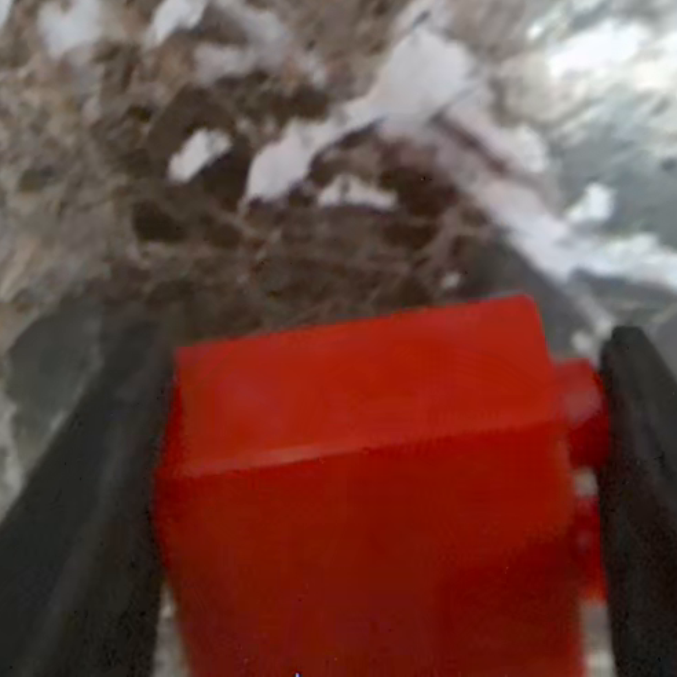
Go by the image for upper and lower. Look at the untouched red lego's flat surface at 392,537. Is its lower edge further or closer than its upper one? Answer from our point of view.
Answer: further
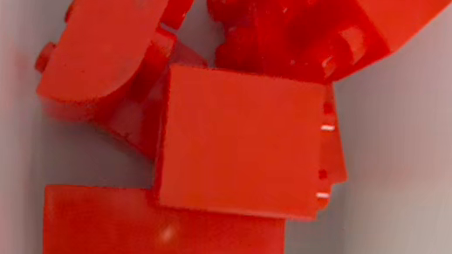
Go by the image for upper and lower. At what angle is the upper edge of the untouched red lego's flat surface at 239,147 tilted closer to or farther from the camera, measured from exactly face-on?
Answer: 5° farther
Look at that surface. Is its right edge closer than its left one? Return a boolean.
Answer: false
